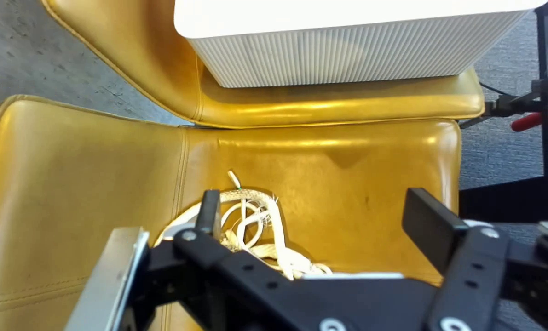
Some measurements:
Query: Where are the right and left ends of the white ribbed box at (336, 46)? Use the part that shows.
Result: (535, 42) and (176, 50)
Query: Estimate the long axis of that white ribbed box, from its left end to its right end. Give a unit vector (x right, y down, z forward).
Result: x=1.00, y=0.01, z=-0.04
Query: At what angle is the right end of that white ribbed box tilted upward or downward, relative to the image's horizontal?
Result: 1° up
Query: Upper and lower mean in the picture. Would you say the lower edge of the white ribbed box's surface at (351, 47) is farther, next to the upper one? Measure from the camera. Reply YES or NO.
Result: YES
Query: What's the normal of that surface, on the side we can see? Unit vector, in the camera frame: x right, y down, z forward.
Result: x=-0.01, y=0.98, z=-0.19
